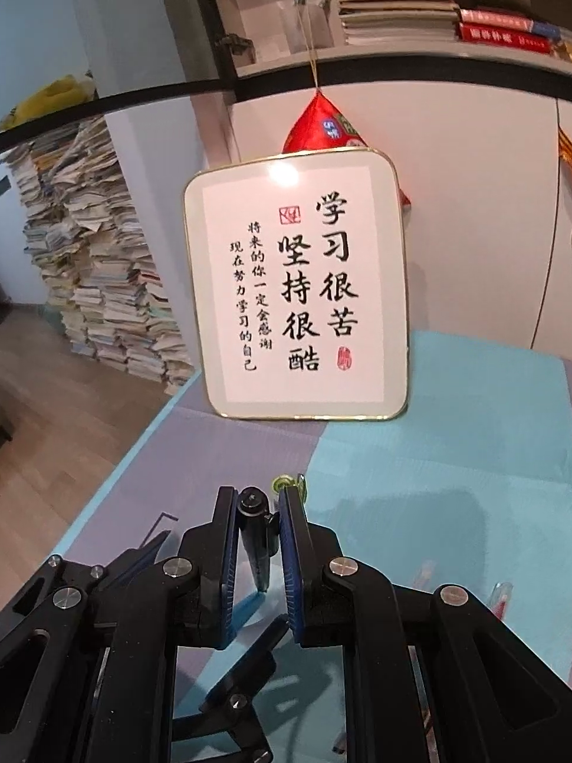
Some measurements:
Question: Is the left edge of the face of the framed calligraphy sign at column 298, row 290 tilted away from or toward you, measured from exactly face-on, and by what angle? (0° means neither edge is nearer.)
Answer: 10° away from me

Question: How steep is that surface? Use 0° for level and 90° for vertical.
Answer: 64°

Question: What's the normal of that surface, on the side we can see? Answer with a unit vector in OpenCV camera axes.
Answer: [-0.20, 0.28, -0.94]

